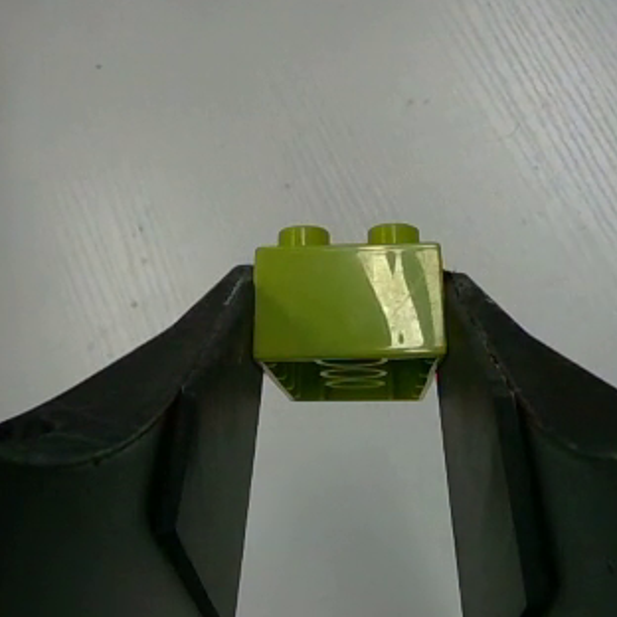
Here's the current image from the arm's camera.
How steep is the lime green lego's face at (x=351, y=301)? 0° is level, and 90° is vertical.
9 degrees
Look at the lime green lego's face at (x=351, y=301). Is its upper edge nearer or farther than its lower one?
farther
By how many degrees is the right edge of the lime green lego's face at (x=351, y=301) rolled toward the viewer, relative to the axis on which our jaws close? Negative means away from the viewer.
2
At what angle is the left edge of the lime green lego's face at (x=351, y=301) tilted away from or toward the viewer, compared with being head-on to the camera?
3 degrees away from the viewer
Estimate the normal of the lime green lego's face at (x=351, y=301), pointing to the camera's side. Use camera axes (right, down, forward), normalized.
[-0.10, -0.19, -0.98]
